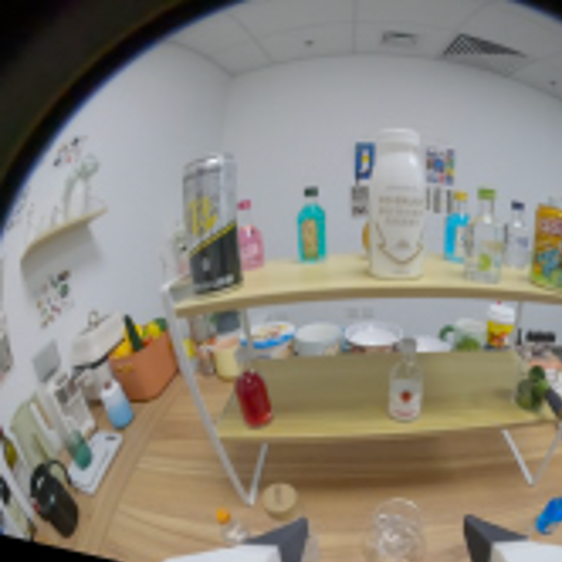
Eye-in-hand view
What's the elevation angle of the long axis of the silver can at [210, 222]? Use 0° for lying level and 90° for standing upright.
89°
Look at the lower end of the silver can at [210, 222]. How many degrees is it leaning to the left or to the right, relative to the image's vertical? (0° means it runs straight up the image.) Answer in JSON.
{"direction": "right", "degrees": 3}
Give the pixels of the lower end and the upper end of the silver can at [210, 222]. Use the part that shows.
[218, 289] and [210, 157]
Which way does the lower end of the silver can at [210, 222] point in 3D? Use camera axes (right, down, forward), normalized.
(0.12, 0.97, 0.21)
